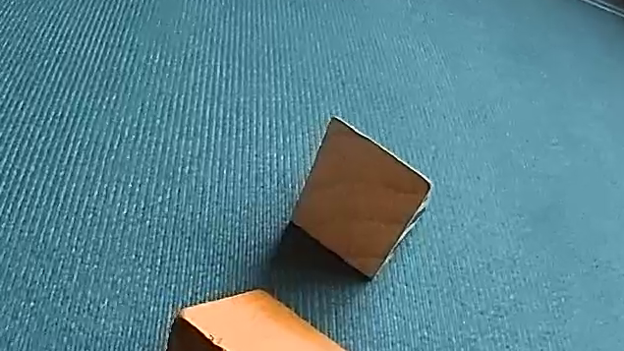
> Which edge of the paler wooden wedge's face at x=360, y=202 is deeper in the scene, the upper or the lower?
the lower edge
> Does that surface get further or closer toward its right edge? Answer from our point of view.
closer
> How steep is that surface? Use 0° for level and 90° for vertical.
90°
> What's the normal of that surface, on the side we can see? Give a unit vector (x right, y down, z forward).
x=-0.53, y=0.47, z=-0.71
